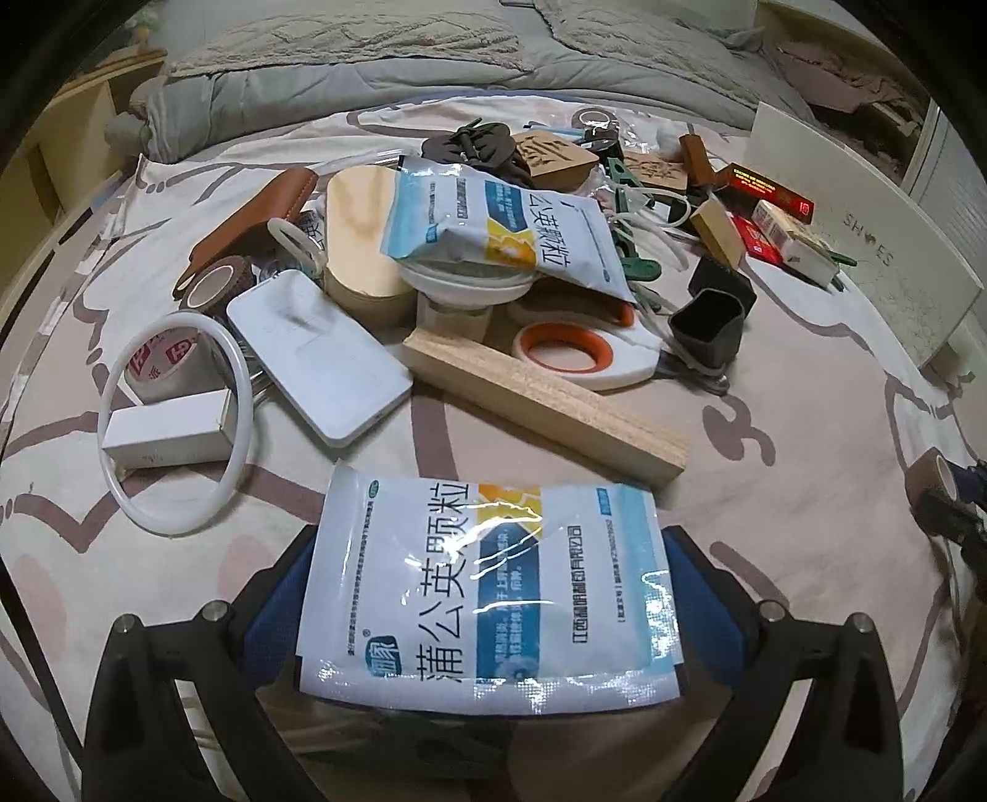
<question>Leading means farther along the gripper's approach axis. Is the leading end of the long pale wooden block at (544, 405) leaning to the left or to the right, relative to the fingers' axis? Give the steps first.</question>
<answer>Ends: left (404, 341); right (682, 472)
Axis, right to left (right, down, forward): [-0.88, -0.42, 0.22]
Fingers: [-0.02, -0.21, 0.98]
Result: To the left</answer>
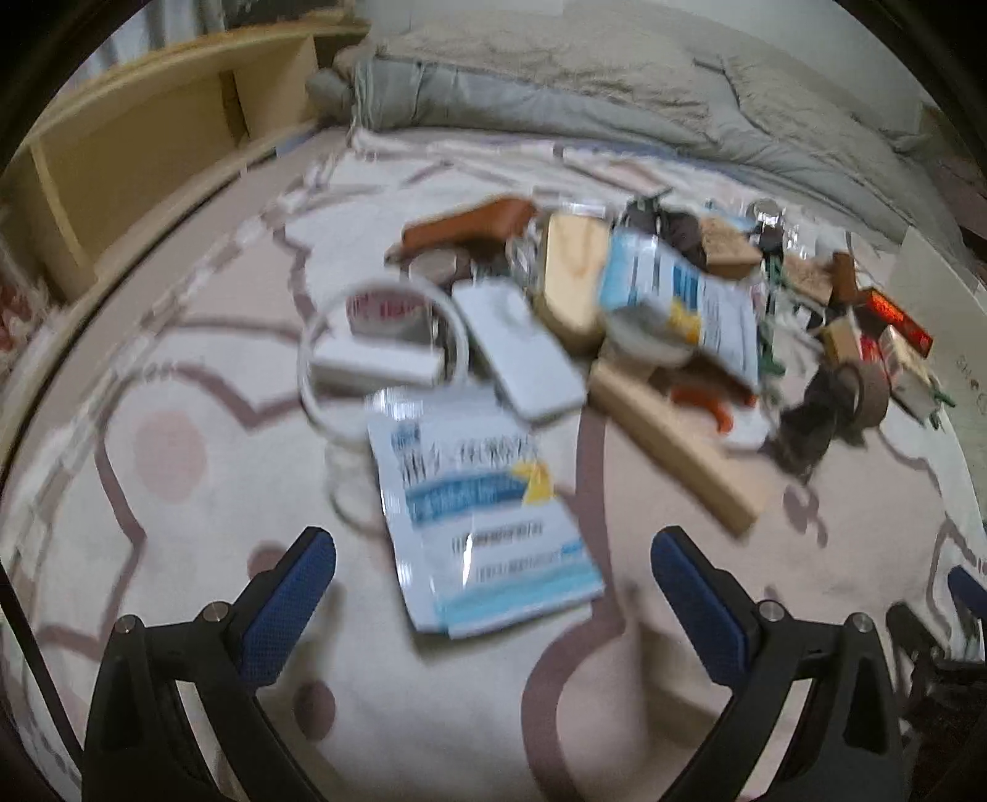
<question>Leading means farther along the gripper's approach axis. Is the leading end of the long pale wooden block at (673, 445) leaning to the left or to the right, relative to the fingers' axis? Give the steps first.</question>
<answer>Ends: left (588, 370); right (752, 523)
Axis, right to left (right, down, forward): [-0.61, -0.62, 0.49]
Fingers: [-0.02, -0.21, 0.98]
Result: To the left</answer>
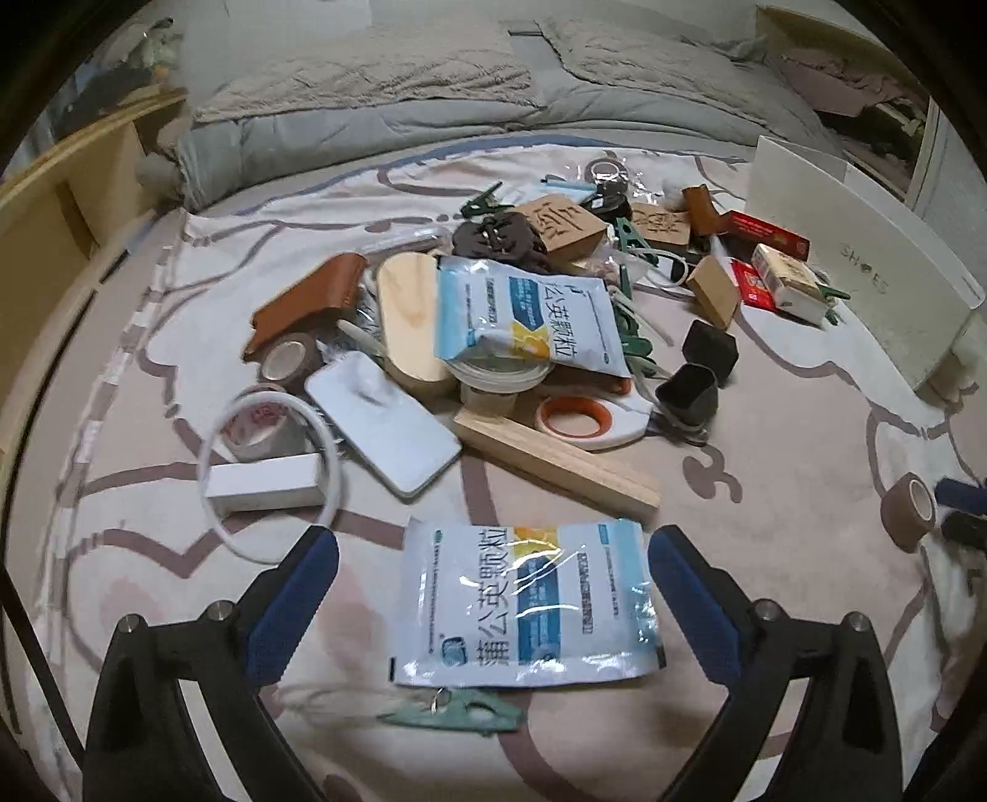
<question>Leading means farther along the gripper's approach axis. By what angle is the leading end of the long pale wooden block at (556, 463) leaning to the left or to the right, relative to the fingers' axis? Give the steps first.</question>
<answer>Ends: left (454, 419); right (659, 505)
Axis, right to left (right, down, forward): [-0.88, -0.34, 0.32]
Fingers: [-0.02, -0.21, 0.98]
Result: 65° to the left</answer>
